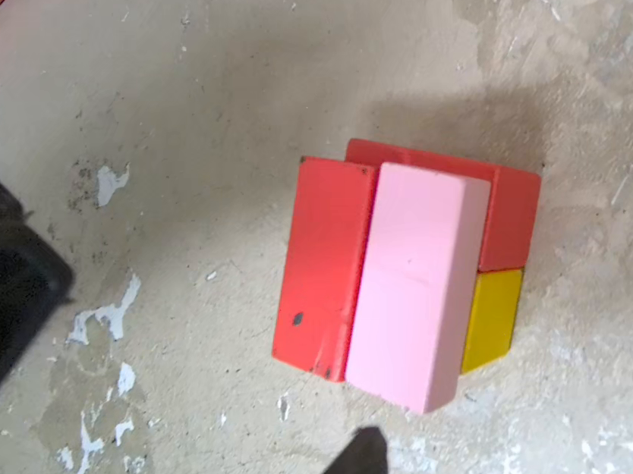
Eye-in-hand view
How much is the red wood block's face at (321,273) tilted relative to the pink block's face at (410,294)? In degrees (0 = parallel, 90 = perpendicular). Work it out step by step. Normal (right, down, forward): [-0.74, 0.00, -0.67]
Other normal: [-0.74, 0.00, -0.67]
Result: 0 deg
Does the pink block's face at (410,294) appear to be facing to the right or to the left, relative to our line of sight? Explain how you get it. Normal (right, down, forward): [-0.74, 0.00, -0.67]
Result: To the left
